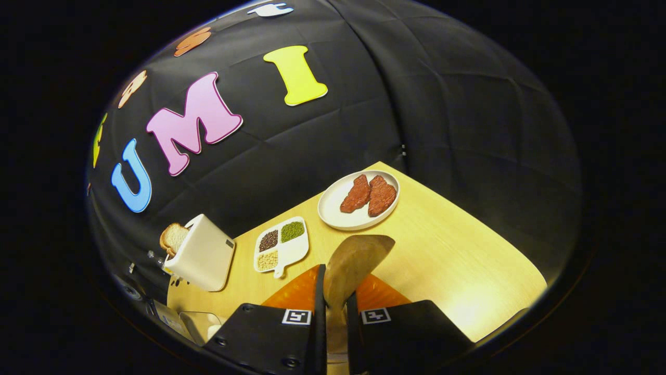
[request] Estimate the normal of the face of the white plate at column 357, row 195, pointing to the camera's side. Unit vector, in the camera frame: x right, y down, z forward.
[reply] [-0.59, -0.65, -0.48]
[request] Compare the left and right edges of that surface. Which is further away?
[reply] left
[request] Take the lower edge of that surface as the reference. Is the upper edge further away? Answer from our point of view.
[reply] yes
